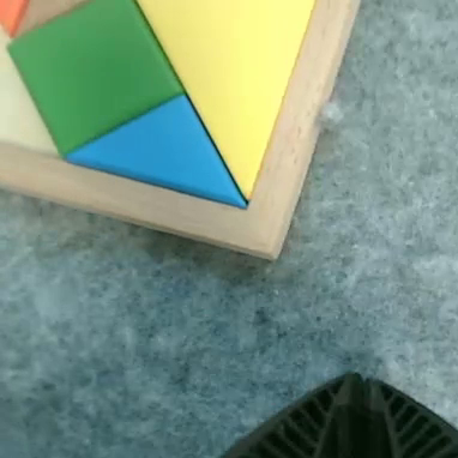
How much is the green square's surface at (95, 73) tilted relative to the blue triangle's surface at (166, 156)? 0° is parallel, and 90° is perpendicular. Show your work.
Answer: Normal (right, down, forward): (-0.26, -0.25, -0.93)
Other normal: (-0.26, -0.25, -0.93)
Result: 0 degrees
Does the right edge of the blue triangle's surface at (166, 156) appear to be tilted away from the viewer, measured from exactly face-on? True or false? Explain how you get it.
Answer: Normal (right, down, forward): (-0.26, -0.25, -0.93)
Result: false
